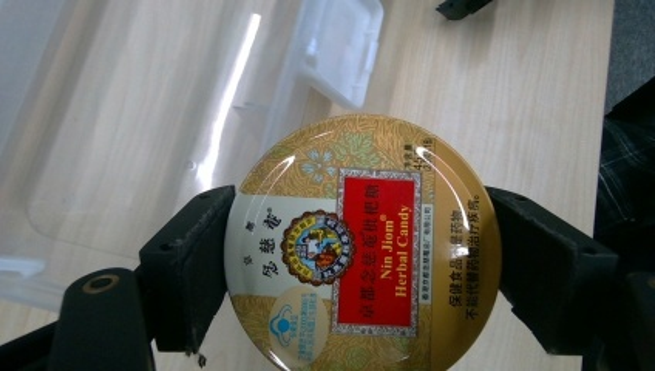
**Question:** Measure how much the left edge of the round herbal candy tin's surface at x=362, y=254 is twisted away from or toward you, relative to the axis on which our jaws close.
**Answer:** 1 deg away

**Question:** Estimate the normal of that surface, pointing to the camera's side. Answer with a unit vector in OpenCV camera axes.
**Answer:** x=-0.03, y=-0.08, z=-1.00

